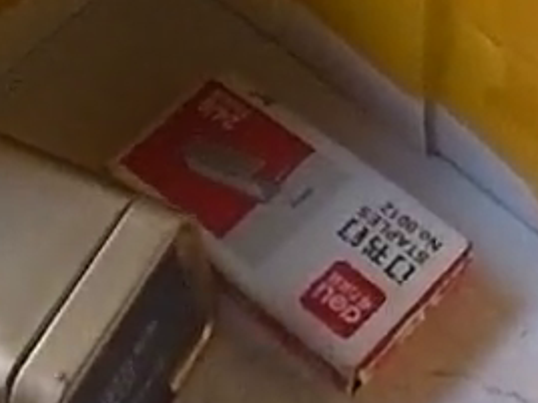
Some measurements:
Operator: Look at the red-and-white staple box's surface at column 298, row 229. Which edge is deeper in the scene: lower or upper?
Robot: Upper.
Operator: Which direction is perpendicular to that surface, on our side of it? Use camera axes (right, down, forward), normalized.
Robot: (-0.07, -0.52, -0.85)
